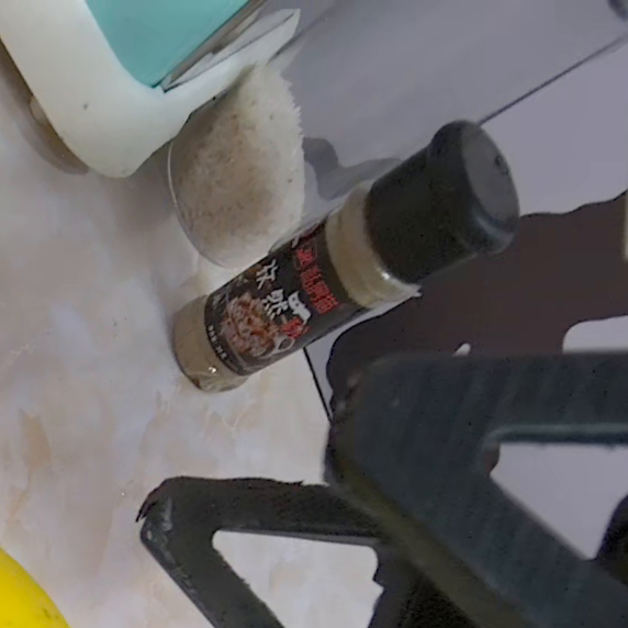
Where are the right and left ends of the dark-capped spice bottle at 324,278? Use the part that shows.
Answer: 508,167 and 179,365
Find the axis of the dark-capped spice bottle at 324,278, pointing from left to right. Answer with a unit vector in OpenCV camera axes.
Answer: (0.82, -0.41, -0.40)
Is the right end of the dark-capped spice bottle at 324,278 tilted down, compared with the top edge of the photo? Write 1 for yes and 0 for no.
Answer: 0
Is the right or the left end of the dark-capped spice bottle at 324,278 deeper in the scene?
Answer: Left.
